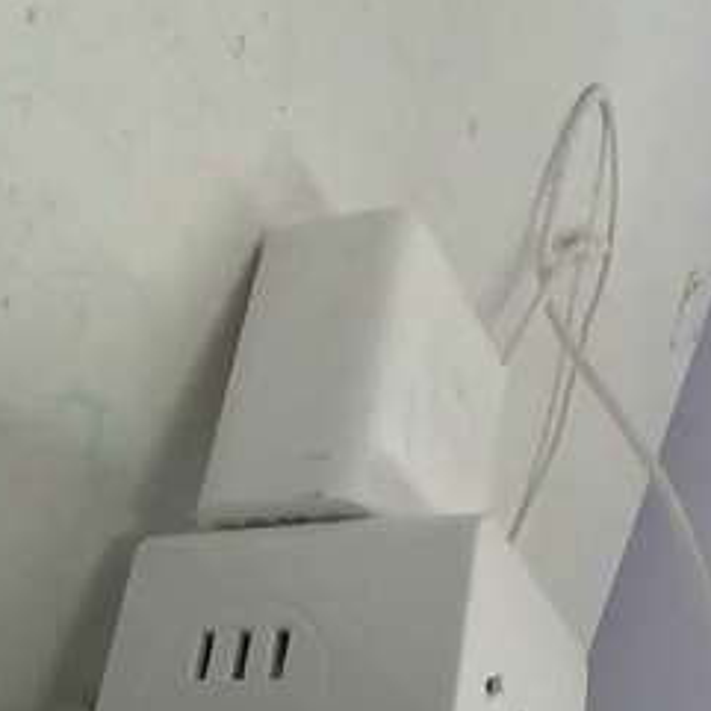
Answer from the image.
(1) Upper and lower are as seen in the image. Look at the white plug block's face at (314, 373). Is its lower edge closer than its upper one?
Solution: Yes
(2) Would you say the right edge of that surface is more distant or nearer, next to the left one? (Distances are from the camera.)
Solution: Nearer
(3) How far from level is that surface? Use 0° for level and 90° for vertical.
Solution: 76 deg
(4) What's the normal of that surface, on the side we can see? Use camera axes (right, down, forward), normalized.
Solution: x=-0.43, y=-0.58, z=-0.69
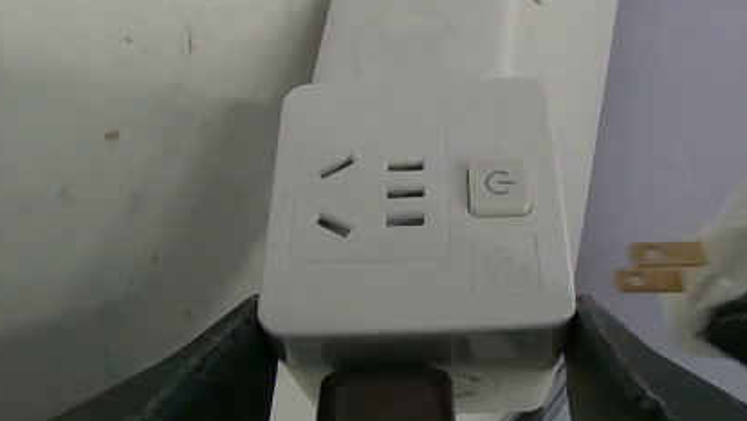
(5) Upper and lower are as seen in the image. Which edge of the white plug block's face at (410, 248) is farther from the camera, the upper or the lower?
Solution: Upper
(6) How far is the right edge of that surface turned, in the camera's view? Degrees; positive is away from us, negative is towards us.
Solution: -5
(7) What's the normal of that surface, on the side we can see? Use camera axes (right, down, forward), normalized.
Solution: x=-0.12, y=-0.50, z=-0.86
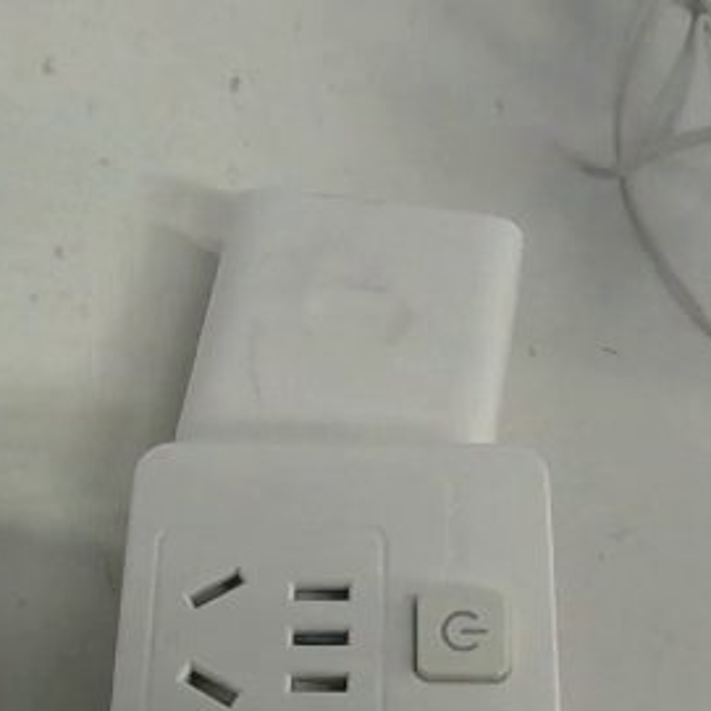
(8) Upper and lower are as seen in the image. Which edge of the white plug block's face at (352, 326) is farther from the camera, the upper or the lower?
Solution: Upper
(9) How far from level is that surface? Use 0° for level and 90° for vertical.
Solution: 53 deg
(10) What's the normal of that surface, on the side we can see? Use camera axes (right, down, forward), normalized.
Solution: x=-0.02, y=-0.63, z=-0.78
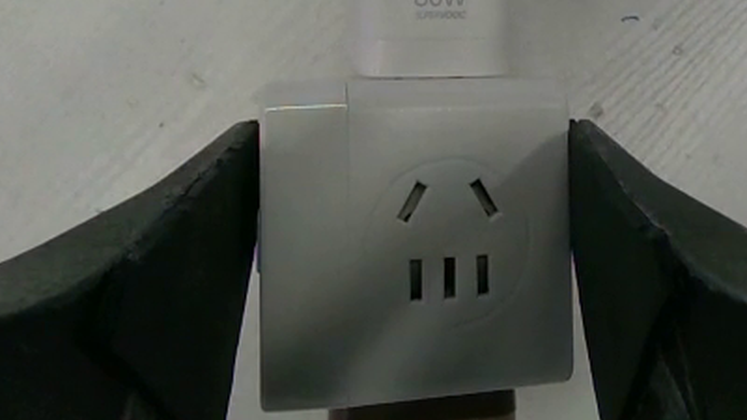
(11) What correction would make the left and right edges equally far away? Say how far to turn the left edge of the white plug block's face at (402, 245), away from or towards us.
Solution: Turn it away from us by 7 deg
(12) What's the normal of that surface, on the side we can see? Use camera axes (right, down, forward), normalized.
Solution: x=0.09, y=0.17, z=-0.98
